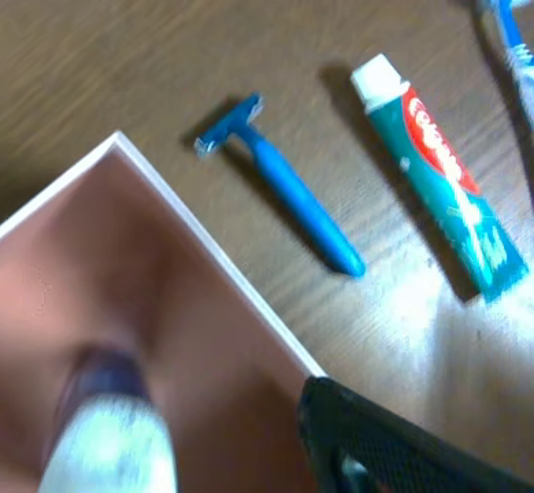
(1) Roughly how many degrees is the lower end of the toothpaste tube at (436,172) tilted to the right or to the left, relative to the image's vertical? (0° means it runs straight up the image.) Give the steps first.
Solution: Ends: lower (515,293); upper (365,63)
Result: right by 33°
